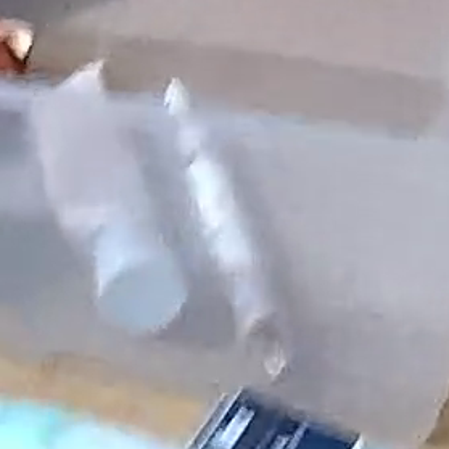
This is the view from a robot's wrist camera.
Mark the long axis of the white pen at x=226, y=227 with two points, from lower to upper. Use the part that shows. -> x=276, y=375 and x=169, y=82
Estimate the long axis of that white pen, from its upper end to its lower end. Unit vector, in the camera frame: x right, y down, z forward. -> x=0.29, y=0.80, z=0.52
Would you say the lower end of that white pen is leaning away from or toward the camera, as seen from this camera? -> Away
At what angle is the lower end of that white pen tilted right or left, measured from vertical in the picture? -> 20° right
